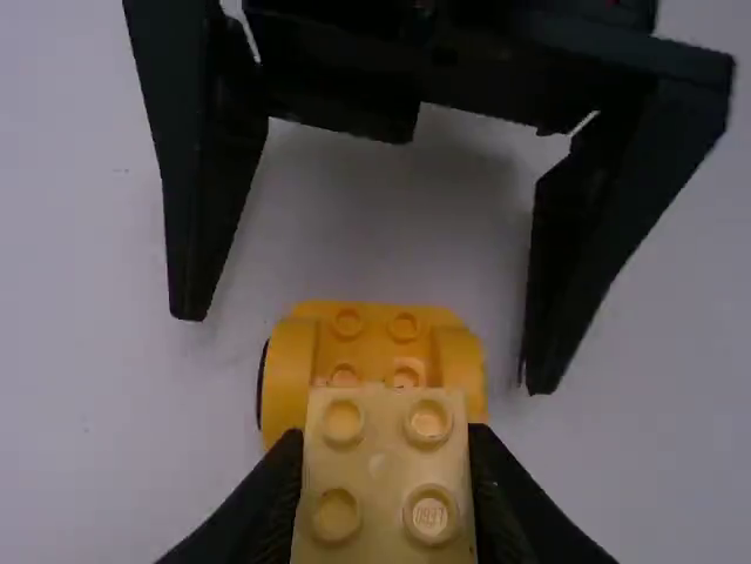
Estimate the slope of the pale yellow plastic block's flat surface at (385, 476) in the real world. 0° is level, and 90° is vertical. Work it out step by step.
Normal (right, down, forward): x=-0.05, y=-0.47, z=-0.88
Up: x=0.09, y=-0.46, z=-0.88
Result: 8°
